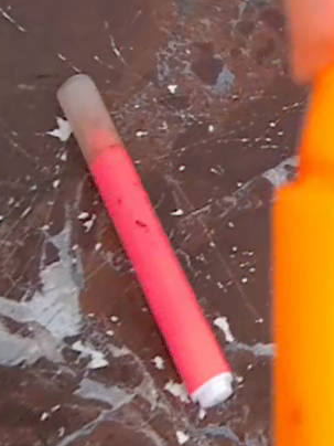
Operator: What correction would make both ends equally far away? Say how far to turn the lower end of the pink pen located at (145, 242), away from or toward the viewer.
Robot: Turn it 26° away from the viewer
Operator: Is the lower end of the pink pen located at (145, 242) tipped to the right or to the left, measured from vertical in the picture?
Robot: To the right
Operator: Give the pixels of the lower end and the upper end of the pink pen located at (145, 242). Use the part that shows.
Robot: (218, 403) and (70, 77)
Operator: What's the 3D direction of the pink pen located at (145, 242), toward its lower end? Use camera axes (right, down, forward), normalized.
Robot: [0.40, 0.81, -0.42]
